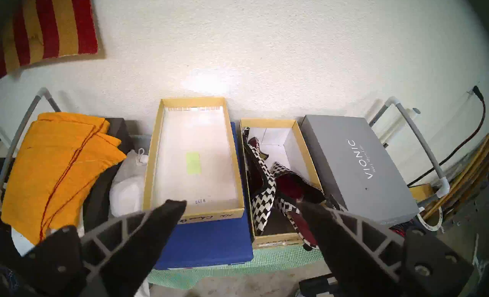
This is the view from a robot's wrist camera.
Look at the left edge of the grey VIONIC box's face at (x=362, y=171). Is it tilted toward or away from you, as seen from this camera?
toward
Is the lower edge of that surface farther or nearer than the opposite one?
nearer
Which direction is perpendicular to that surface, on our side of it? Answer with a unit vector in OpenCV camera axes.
x=0.10, y=-0.65, z=-0.75
